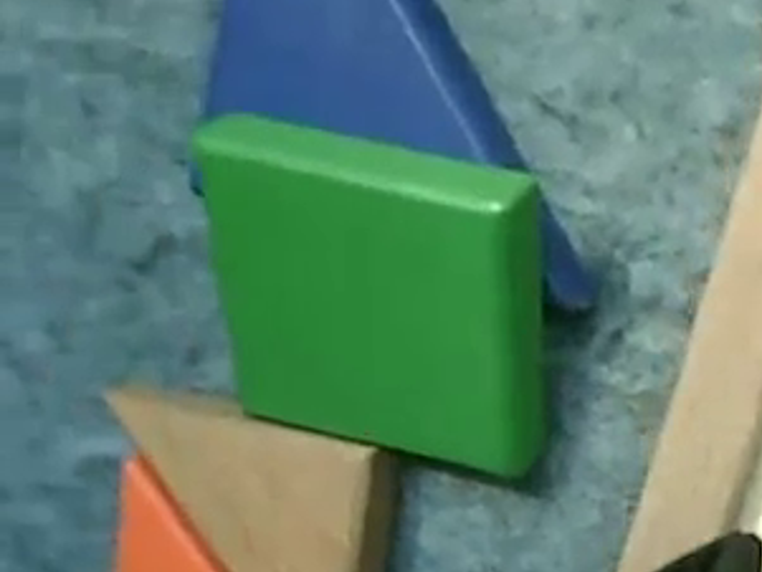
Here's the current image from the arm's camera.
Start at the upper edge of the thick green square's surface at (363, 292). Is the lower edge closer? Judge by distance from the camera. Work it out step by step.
Normal (right, down, forward): (-0.51, 0.42, -0.75)
Result: no

